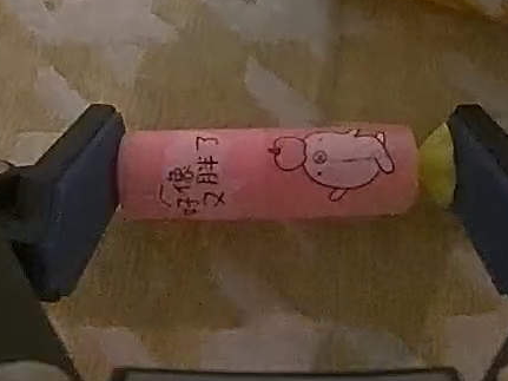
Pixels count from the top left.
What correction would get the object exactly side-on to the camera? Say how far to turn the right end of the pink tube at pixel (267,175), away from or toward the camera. turn it away from the camera by 1°
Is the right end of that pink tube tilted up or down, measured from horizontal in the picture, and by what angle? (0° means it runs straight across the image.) 0°
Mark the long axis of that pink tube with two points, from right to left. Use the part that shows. (417,173) and (118,172)
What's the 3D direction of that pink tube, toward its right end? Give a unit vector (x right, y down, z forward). (1.00, 0.00, -0.03)
